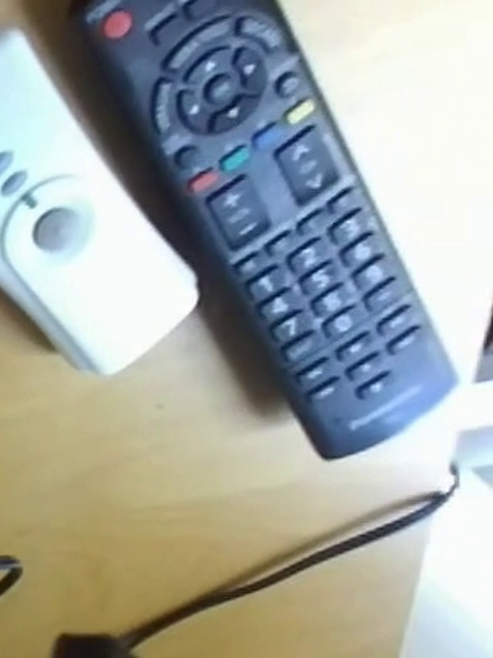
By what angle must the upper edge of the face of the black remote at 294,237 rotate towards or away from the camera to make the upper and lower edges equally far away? Turn it 21° away from the camera
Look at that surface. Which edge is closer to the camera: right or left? Left
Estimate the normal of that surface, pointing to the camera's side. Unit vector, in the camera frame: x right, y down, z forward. [0.49, 0.36, -0.80]
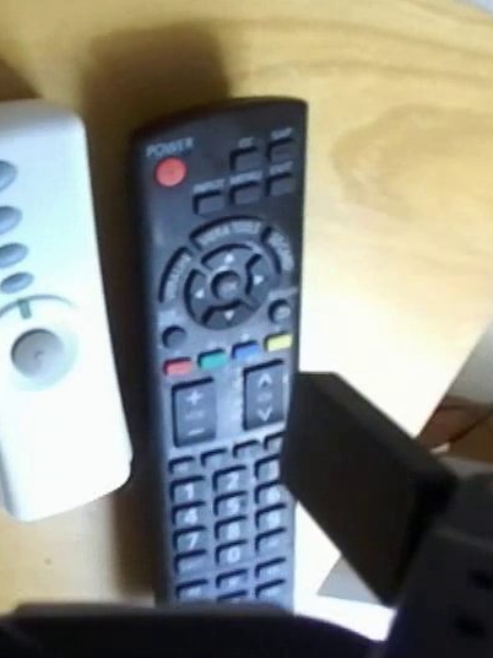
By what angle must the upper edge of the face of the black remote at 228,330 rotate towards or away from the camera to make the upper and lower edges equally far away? Turn it 28° away from the camera
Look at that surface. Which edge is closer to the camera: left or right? Left
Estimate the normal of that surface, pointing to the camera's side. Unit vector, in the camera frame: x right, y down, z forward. [0.49, 0.42, -0.76]
